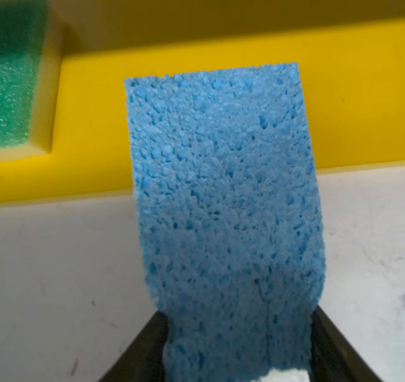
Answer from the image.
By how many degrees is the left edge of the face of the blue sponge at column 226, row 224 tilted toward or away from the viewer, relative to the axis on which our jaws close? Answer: 2° toward.
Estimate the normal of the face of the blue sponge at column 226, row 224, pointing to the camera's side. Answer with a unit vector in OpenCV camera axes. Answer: (-0.11, -0.14, -0.98)
